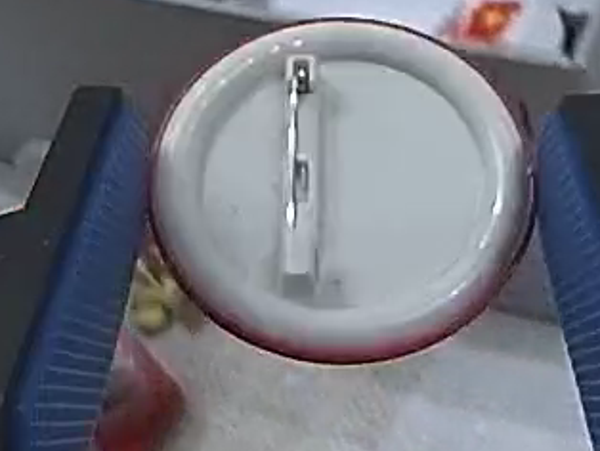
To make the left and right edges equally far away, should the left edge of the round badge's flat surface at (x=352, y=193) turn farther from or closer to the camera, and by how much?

turn it 4 degrees farther from the camera

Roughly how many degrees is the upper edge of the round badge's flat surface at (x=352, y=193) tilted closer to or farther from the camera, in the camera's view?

23 degrees farther from the camera

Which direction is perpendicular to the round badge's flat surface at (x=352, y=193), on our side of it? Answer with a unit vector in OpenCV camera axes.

x=0.03, y=-0.36, z=-0.93

